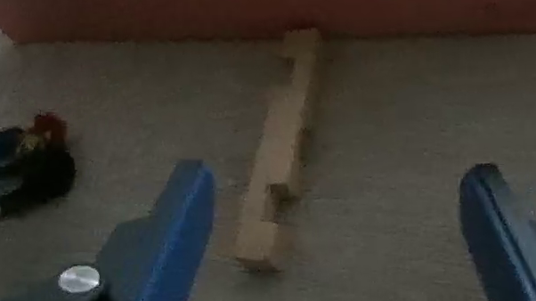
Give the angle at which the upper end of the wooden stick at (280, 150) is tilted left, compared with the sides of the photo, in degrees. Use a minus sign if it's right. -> -15
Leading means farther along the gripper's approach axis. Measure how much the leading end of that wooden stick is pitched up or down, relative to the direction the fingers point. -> 40° up.
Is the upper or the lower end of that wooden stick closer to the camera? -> The lower end.
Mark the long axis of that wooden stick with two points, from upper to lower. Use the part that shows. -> (312, 29) and (249, 270)
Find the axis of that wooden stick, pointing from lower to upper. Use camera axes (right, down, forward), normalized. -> (0.25, -0.90, 0.36)
